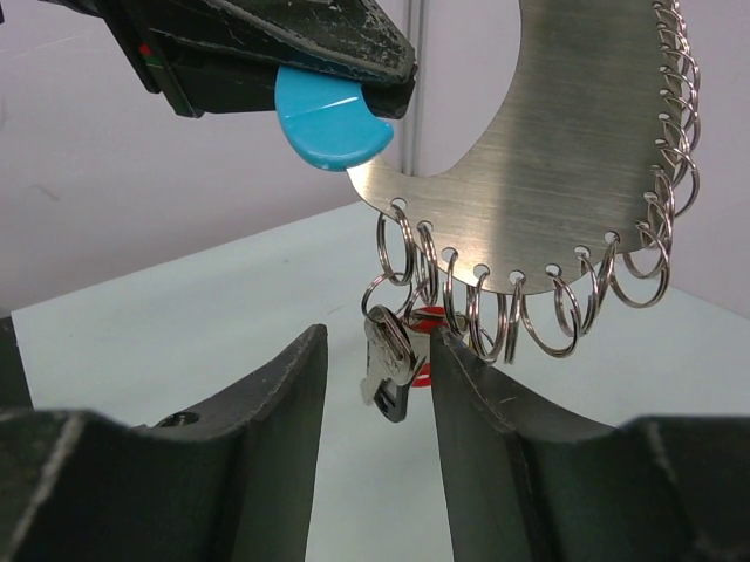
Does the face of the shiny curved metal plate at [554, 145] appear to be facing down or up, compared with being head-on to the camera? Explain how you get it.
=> Normal (right, down, forward): x=-0.03, y=-0.23, z=-0.97
Result: up
